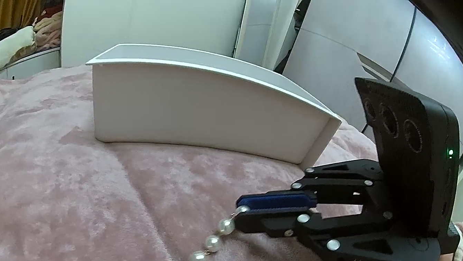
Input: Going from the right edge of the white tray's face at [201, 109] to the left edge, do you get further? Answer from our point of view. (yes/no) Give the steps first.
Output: Normal (right, down, forward): [0.21, 0.59, -0.78]
Result: no
